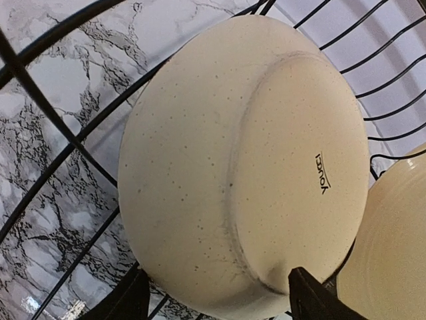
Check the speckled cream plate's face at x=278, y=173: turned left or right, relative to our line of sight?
Right

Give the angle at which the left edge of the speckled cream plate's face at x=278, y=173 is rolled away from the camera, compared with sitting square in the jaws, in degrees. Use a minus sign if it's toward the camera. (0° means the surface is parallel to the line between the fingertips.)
-31

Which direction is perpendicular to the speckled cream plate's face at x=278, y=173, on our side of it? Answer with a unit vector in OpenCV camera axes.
x=0.49, y=0.00, z=-0.87

